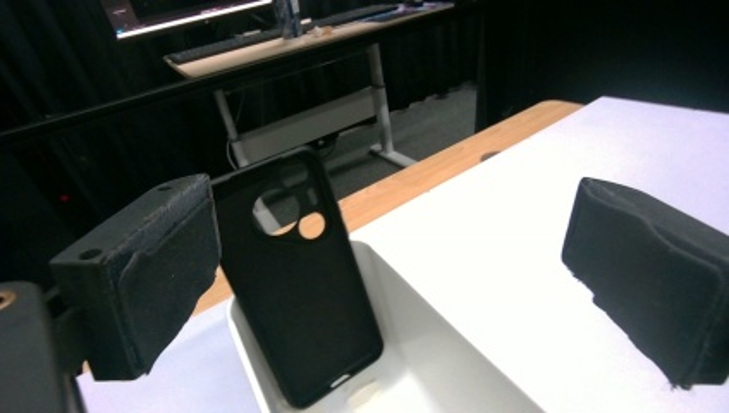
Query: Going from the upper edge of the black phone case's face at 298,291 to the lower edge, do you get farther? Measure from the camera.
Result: Yep.
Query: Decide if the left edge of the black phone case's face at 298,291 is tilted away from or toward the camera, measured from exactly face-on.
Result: Toward.
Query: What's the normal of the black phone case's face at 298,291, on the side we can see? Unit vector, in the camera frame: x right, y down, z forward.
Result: [0.46, 0.16, -0.87]
